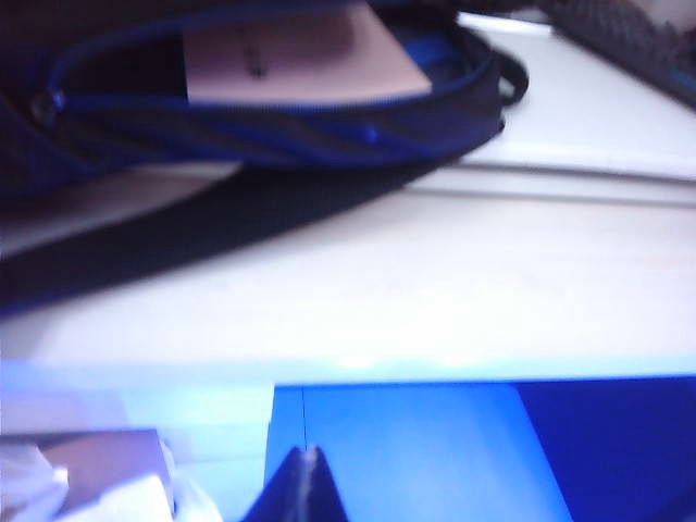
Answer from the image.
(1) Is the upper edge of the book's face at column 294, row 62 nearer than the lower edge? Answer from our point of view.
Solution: no
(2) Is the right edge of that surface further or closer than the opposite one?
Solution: further
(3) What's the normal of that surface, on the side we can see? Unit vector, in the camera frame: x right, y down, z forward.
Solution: x=0.16, y=-0.71, z=-0.68
